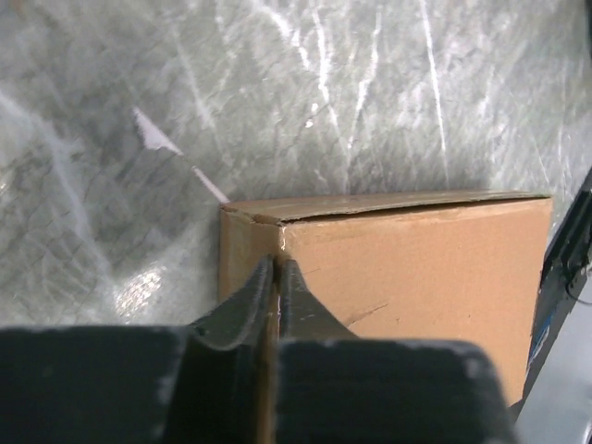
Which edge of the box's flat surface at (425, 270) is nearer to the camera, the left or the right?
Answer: the left edge
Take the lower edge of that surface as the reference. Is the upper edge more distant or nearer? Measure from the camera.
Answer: nearer
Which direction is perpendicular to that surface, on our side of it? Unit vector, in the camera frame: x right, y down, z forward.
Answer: x=0.56, y=0.15, z=-0.82
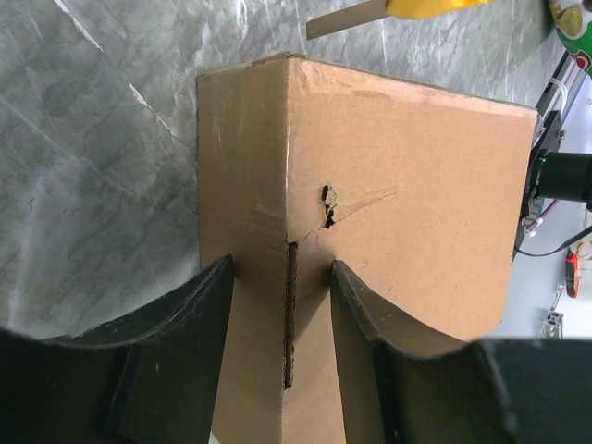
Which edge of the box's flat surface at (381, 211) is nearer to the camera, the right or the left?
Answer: the left edge
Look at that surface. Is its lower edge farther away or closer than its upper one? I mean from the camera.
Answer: farther away
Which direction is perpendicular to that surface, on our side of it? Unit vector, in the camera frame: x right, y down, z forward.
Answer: x=0.67, y=0.19, z=-0.72
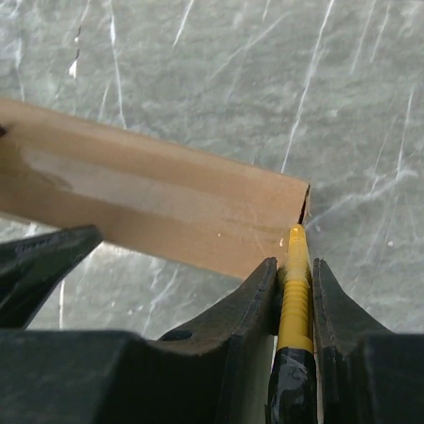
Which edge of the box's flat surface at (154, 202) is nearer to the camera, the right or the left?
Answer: the right edge
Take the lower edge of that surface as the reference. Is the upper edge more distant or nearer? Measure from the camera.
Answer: more distant
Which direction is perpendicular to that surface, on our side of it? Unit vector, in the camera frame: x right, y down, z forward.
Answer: x=-0.19, y=-0.16, z=-0.97
